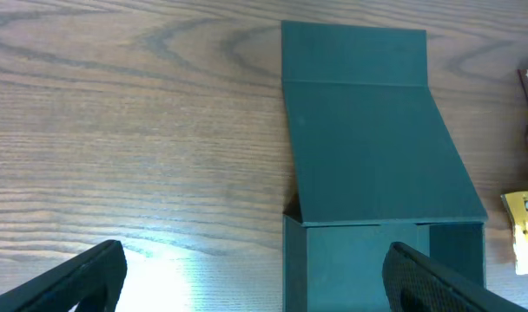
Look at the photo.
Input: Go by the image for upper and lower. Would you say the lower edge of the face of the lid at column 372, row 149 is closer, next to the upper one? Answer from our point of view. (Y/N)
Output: Y
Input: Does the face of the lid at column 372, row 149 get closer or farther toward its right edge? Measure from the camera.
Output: farther
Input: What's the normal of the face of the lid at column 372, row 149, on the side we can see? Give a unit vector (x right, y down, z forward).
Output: [0.13, -0.50, -0.85]
